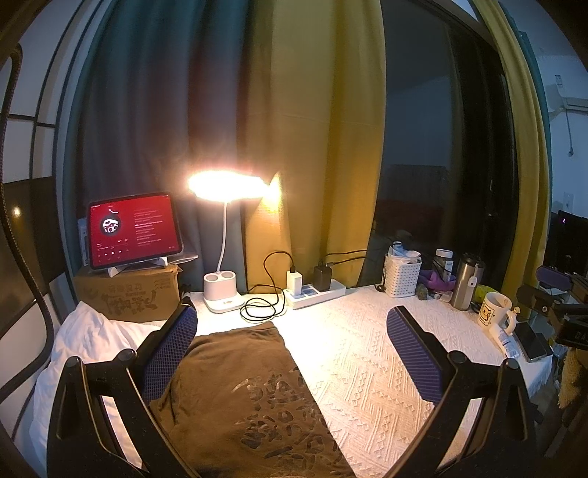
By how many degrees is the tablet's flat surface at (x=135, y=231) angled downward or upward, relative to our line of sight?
Up by 23 deg
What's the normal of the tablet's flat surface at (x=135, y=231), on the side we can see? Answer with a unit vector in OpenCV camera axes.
(0.54, -0.35, -0.77)
